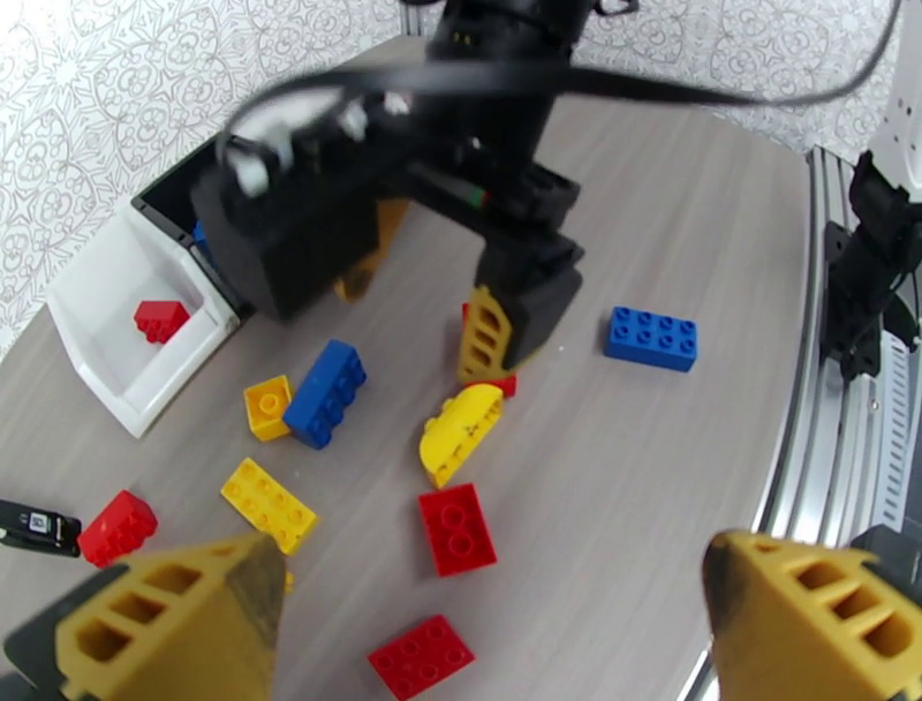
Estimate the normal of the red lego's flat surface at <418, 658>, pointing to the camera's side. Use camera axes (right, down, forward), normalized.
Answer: x=-0.03, y=-0.56, z=-0.83
